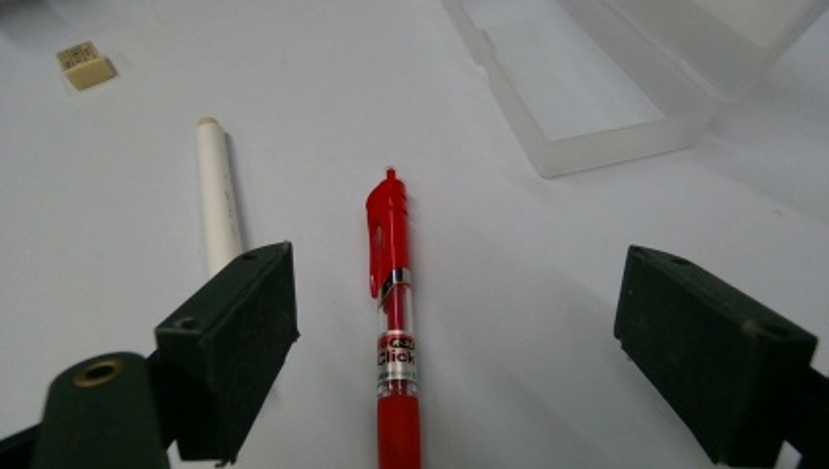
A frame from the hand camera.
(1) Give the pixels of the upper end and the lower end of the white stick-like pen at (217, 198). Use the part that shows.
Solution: (208, 118) and (226, 274)
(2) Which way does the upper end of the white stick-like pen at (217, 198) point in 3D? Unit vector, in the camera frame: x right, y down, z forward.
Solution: x=-0.35, y=-0.73, z=0.58
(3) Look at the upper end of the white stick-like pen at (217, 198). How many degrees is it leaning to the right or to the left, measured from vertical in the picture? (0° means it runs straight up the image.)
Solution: Left by 7 degrees
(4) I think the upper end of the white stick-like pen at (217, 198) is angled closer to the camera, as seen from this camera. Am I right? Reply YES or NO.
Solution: NO
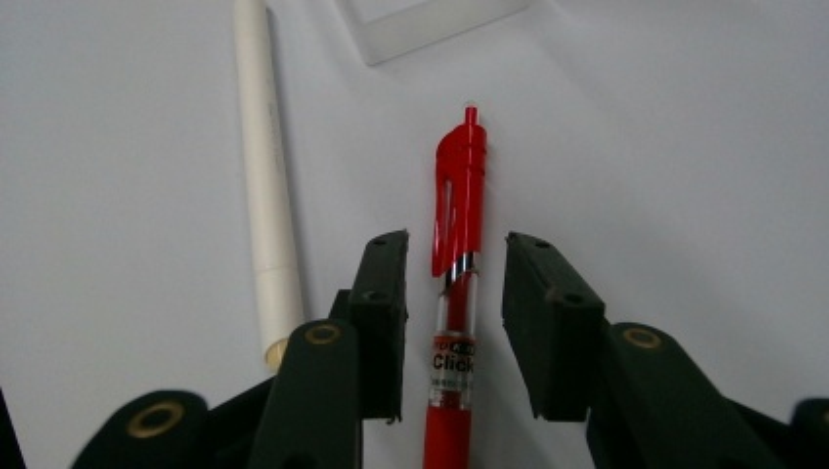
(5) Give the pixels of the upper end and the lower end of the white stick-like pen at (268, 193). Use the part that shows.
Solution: (250, 0) and (286, 368)
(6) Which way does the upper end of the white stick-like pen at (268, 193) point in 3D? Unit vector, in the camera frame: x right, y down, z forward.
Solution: x=-0.21, y=-0.92, z=0.34
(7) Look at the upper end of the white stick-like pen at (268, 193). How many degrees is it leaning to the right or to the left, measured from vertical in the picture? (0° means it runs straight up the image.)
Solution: Left by 6 degrees
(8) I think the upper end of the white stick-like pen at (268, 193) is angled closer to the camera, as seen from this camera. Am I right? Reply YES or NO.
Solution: NO
